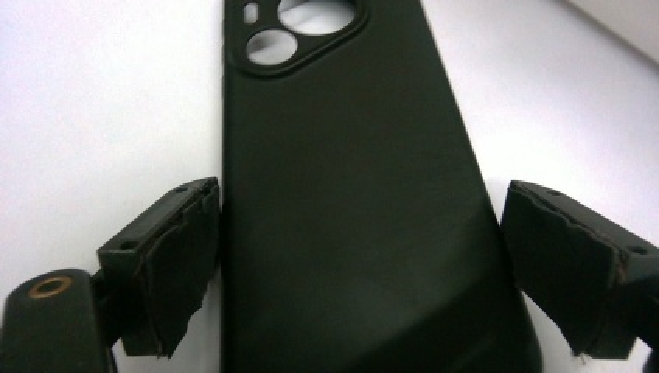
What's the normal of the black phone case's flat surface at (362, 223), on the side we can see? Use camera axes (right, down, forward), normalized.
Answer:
[-0.01, -0.41, -0.91]
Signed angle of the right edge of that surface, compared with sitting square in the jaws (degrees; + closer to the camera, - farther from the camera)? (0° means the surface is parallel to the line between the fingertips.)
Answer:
0
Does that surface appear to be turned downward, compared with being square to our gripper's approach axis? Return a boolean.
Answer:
False
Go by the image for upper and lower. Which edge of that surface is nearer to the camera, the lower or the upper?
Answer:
The lower edge
